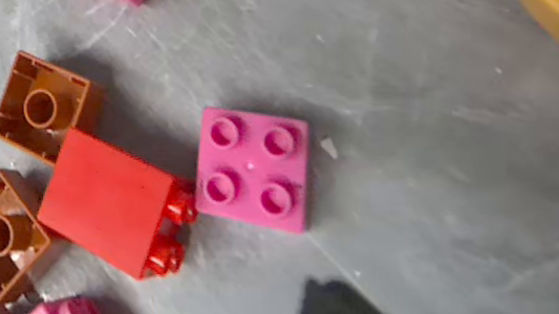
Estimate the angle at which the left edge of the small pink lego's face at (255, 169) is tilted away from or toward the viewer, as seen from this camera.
9° away
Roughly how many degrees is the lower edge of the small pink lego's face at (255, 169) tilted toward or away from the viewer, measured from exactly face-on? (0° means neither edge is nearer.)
2° toward
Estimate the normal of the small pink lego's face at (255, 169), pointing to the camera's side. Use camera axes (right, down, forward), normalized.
(-0.12, -0.05, -0.99)
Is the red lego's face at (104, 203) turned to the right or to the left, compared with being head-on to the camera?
left
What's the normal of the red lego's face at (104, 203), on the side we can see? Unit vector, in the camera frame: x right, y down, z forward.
(-0.08, -0.02, -1.00)
